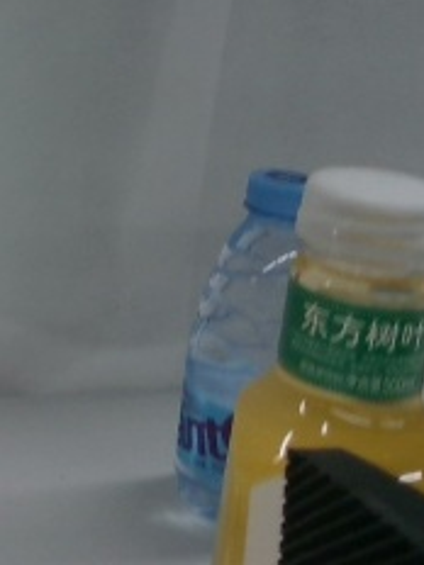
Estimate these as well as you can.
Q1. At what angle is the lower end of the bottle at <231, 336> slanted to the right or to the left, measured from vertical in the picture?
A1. Left by 17°.

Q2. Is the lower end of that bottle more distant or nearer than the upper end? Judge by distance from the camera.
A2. More distant.

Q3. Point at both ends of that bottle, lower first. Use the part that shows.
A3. <178, 508> and <283, 168>

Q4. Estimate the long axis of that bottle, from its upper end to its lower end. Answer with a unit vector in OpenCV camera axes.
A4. [-0.29, 0.94, 0.17]

